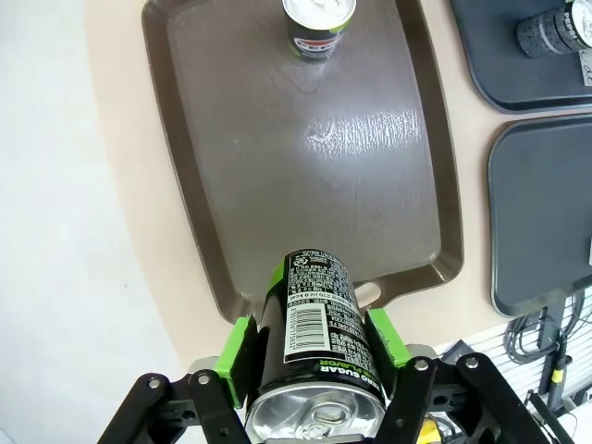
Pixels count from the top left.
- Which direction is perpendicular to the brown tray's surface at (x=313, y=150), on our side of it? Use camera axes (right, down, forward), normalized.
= [0.00, 0.27, -0.96]
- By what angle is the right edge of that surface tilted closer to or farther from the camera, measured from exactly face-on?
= farther by 3 degrees
